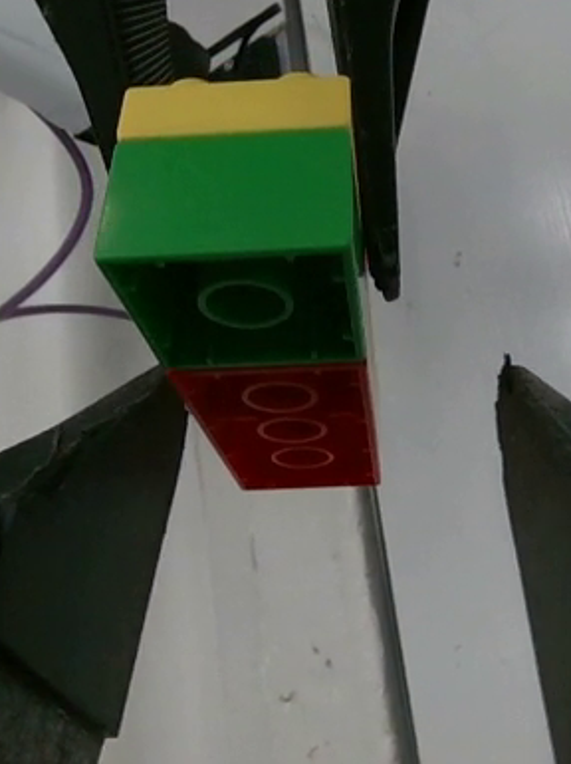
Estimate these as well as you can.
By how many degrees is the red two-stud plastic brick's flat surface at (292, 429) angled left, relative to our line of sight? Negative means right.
-3
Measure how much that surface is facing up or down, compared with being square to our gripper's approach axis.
down by 9 degrees
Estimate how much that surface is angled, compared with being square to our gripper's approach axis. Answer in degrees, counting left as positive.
-4
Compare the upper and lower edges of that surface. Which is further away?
the lower edge
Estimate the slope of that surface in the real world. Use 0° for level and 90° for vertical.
80 degrees
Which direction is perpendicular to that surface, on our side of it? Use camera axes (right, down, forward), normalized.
[0.01, 0.91, -0.41]
